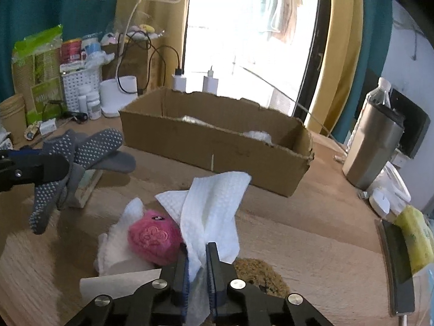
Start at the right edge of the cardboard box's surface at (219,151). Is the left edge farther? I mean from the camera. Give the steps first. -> Normal (right, down, forward): [-0.33, 0.64, -0.69]
Result: yes
